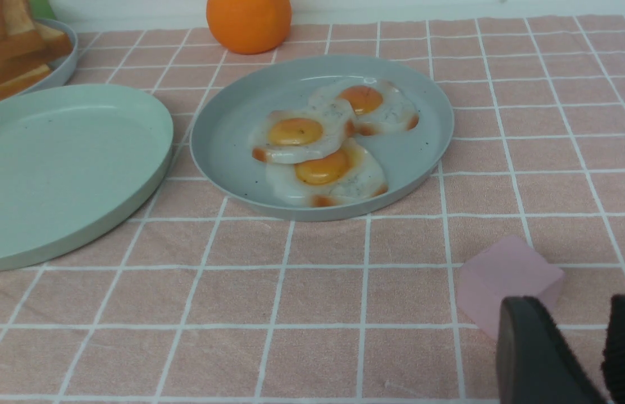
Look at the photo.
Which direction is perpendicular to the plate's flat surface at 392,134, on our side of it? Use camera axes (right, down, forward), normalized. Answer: [-0.12, -0.72, -0.69]
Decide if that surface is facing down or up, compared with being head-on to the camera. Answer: up
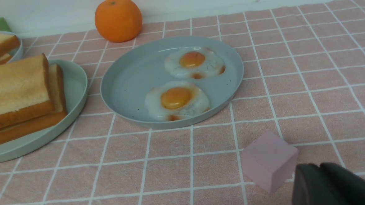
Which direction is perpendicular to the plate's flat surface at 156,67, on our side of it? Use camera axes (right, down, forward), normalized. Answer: [-0.21, -0.74, -0.64]
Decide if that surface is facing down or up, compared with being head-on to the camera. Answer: up
